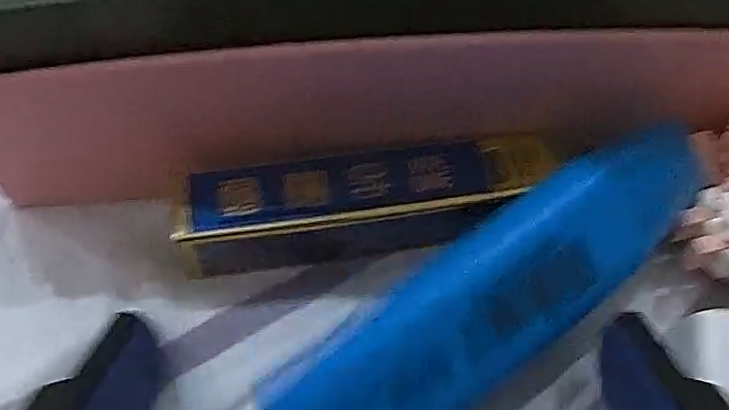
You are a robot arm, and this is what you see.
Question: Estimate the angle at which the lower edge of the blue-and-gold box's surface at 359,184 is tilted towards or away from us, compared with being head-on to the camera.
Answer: Towards by 31°

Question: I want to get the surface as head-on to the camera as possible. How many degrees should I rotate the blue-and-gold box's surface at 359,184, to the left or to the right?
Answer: Turn it left by 5°

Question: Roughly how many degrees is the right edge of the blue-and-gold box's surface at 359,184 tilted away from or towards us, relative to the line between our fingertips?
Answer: Away by 4°

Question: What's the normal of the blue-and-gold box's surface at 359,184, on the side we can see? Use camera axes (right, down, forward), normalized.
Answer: [0.08, -0.48, -0.87]

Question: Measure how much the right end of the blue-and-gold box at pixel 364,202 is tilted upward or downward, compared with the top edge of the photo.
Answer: Up by 11°

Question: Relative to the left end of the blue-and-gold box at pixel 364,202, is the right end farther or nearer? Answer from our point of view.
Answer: Farther

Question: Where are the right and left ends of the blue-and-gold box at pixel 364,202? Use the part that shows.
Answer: 555,163 and 172,238

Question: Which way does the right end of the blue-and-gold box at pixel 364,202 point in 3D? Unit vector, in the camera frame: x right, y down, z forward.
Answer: [0.97, -0.19, 0.16]

